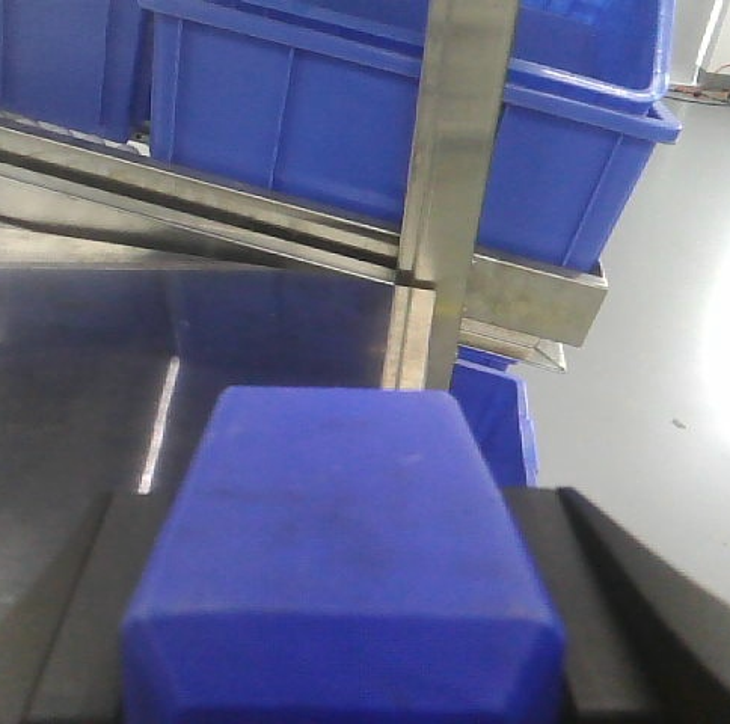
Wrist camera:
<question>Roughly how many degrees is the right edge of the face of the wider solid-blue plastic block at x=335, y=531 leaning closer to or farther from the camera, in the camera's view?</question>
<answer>Closer to the camera by 1°.</answer>
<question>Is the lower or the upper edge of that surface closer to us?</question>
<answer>The lower edge.</answer>
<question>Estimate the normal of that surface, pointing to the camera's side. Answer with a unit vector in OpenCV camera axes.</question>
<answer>x=0.00, y=-0.93, z=-0.37</answer>
